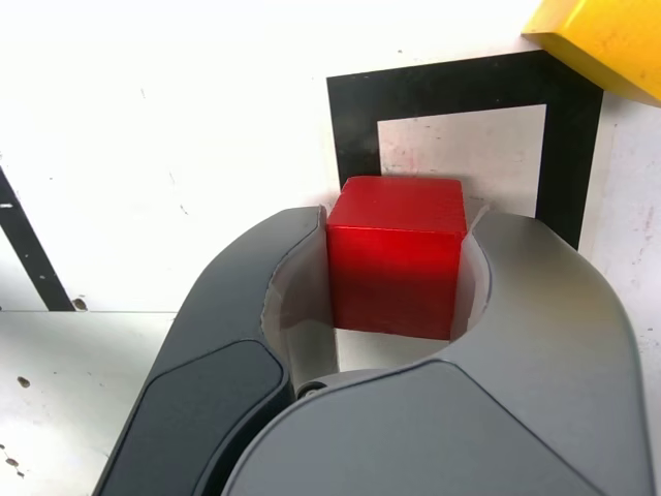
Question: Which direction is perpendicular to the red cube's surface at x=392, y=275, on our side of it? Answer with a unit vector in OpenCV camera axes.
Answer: [-0.26, 0.42, -0.87]

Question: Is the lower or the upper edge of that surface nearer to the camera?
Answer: the upper edge

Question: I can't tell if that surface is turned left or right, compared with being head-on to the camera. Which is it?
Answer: left

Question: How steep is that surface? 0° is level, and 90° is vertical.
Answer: 6 deg

